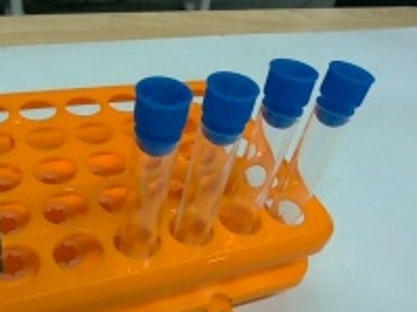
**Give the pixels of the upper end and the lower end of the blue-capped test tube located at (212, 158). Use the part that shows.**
(235, 72) and (189, 244)

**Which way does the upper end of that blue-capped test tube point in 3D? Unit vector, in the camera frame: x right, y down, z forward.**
[0.19, -0.72, -0.67]

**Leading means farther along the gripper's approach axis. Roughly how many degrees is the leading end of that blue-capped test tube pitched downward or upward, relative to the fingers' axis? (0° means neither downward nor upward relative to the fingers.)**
Down by 64 degrees

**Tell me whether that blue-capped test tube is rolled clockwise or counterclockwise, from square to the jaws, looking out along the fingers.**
CW

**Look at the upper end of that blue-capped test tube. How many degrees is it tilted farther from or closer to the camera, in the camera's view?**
Closer by 44 degrees

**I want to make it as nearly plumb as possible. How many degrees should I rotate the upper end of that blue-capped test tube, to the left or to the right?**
Turn it right by 1 degree

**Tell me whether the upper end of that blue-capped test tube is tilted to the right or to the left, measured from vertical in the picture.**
Right

